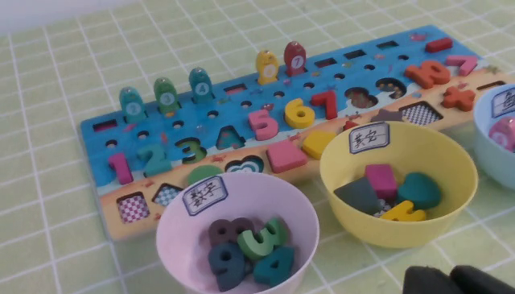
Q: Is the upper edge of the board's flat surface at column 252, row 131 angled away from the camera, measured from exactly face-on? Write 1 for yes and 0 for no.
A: 1
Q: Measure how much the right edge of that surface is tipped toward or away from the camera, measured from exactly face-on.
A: 7 degrees toward the camera.
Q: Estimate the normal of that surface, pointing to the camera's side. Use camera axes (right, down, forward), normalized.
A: (-0.07, -0.76, -0.65)
